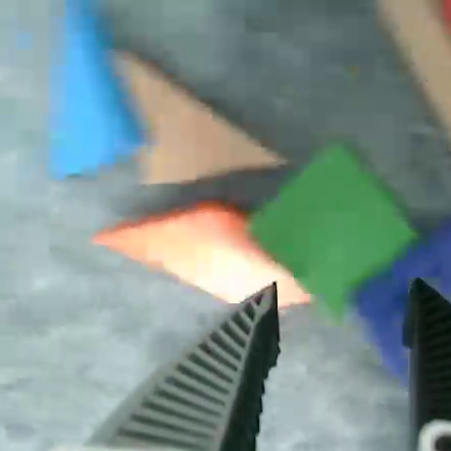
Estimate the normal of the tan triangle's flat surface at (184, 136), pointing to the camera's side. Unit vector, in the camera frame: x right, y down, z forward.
(-0.21, 0.26, -0.94)
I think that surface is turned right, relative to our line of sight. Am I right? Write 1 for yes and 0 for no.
0
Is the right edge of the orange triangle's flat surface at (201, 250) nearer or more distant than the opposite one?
nearer
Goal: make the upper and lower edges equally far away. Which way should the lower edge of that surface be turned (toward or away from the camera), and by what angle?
turn it toward the camera by 26 degrees
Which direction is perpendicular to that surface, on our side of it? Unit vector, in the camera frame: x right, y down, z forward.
(-0.19, 0.37, -0.91)
